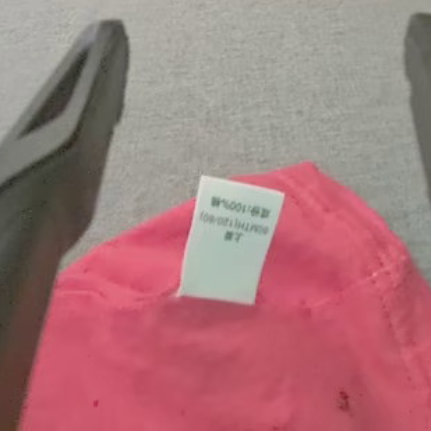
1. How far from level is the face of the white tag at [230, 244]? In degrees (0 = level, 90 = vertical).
48°.
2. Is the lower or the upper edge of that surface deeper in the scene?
The lower edge.
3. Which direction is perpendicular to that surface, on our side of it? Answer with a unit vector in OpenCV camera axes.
x=-0.02, y=0.18, z=-0.98
